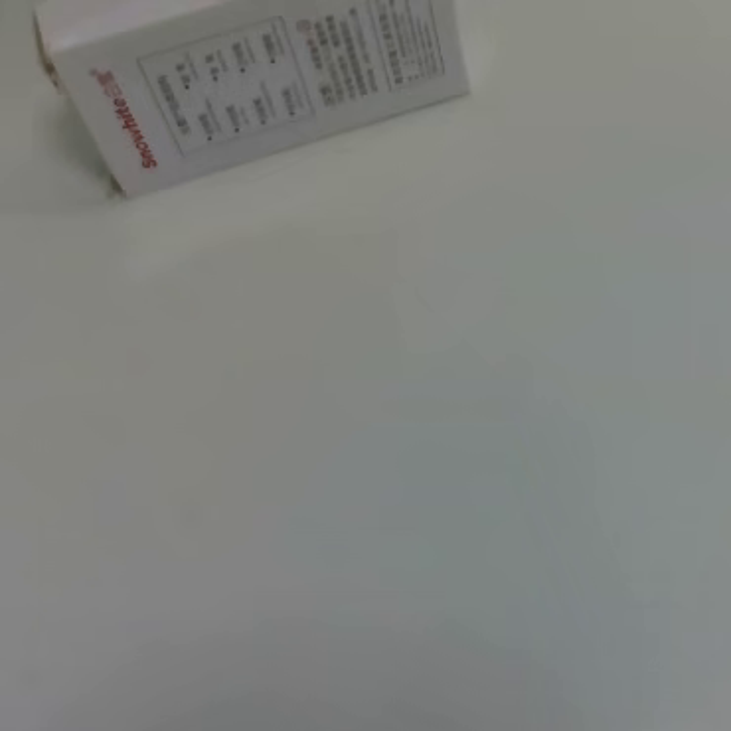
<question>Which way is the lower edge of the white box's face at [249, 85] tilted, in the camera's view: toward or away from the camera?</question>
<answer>Away</answer>
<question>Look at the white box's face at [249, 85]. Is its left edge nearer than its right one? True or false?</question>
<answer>True</answer>
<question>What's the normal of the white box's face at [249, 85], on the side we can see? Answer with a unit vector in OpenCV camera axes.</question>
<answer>x=0.32, y=0.73, z=-0.60</answer>
